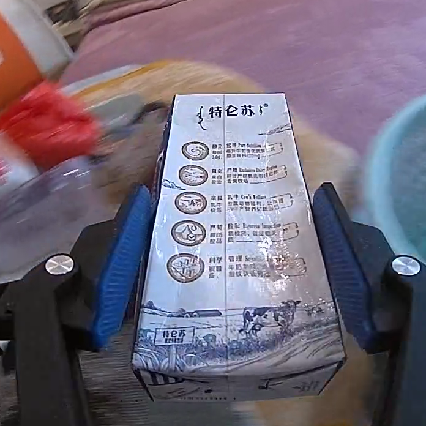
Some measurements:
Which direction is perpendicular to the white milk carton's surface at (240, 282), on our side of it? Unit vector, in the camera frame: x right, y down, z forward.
x=0.03, y=-0.67, z=-0.74
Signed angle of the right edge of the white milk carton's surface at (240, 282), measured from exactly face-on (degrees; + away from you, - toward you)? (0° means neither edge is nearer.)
5
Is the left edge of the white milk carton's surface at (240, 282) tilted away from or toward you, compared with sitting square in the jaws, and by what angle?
3° toward.
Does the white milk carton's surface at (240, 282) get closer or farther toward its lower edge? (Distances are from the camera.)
Closer.
